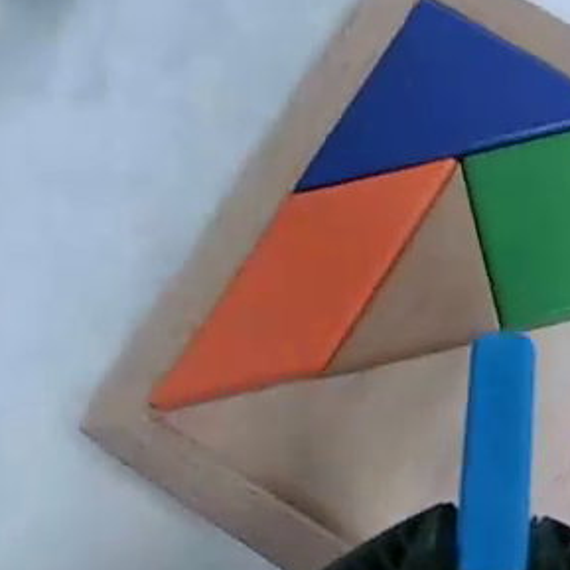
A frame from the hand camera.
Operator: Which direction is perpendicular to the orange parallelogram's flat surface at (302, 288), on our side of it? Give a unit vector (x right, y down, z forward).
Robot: x=-0.30, y=-0.24, z=-0.92
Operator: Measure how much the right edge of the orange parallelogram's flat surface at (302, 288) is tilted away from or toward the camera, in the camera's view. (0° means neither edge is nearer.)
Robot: toward the camera by 17 deg
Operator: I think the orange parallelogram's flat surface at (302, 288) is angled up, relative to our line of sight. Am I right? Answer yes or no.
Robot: yes
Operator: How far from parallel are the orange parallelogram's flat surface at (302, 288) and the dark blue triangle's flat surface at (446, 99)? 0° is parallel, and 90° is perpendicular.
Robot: 2 deg
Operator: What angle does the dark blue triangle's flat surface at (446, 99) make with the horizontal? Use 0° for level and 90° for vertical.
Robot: 2 deg
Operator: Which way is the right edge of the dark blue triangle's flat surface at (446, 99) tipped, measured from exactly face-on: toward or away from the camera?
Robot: toward the camera
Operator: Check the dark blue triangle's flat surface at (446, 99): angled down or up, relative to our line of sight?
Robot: up
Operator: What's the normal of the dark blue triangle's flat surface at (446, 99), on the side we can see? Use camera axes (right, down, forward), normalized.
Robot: x=-0.32, y=-0.26, z=-0.91
